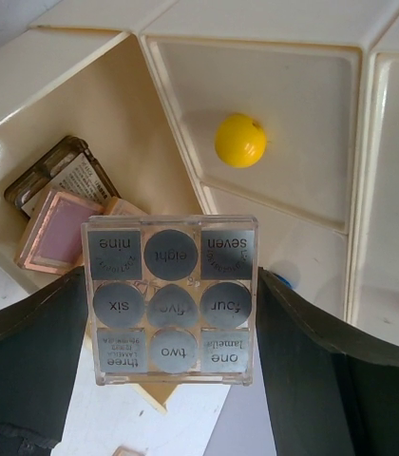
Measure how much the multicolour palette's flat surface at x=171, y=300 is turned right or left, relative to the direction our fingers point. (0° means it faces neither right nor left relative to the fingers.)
Left by 1 degree
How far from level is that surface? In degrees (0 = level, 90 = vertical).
50 degrees
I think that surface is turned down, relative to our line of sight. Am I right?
Yes
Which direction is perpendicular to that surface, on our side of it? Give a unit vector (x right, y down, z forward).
[0.02, 0.18, -0.98]
